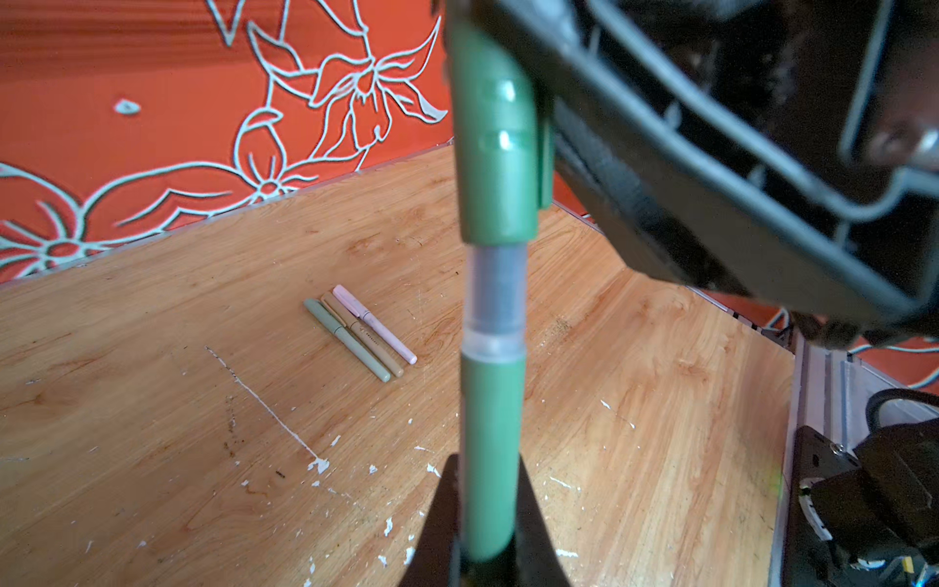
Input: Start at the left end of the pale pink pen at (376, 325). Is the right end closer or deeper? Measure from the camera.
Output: Closer
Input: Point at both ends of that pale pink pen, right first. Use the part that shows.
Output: (415, 362) and (334, 287)
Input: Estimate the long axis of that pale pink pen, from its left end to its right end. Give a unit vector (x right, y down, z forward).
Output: (0.77, 0.56, -0.29)
